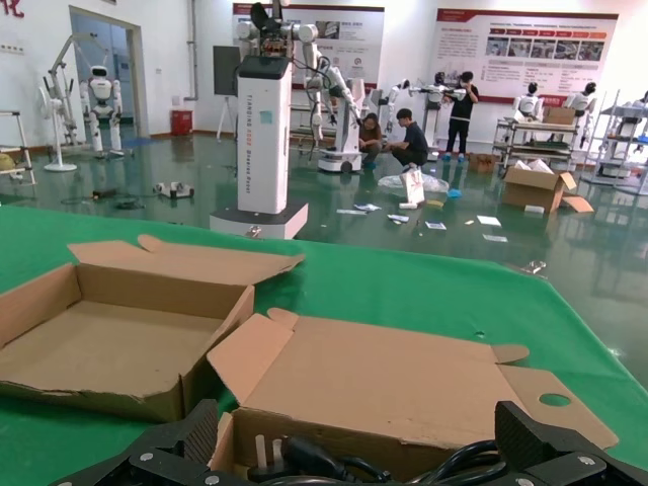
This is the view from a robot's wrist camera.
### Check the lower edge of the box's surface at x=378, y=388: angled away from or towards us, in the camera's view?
towards

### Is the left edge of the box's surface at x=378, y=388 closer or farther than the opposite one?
closer

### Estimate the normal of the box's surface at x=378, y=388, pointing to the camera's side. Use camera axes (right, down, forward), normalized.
x=0.11, y=-0.98, z=-0.15

